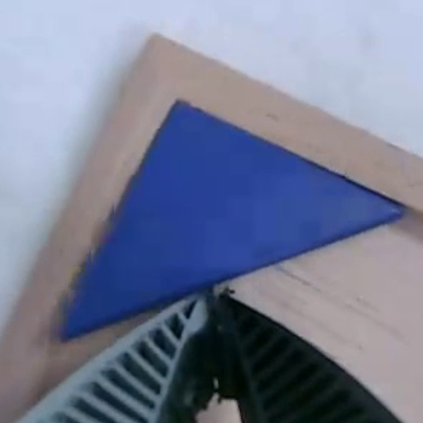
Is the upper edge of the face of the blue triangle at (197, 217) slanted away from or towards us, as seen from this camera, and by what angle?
away from us by 5°
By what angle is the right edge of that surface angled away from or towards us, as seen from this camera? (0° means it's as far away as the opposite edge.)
towards us by 3°
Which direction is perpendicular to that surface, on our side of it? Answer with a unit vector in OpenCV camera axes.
x=-0.02, y=-0.10, z=-0.99
